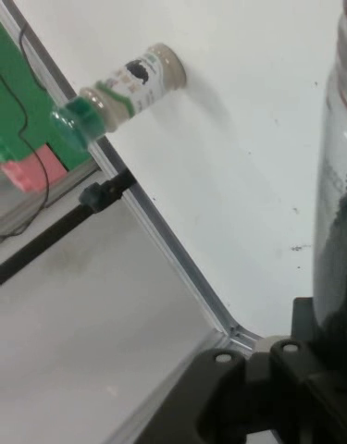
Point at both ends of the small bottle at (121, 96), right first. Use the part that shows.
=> (177, 56) and (63, 138)
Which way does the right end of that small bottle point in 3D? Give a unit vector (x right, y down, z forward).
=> (0.70, -0.65, 0.29)
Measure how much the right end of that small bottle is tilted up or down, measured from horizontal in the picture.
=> up by 36°
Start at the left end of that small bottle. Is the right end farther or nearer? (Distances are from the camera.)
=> farther
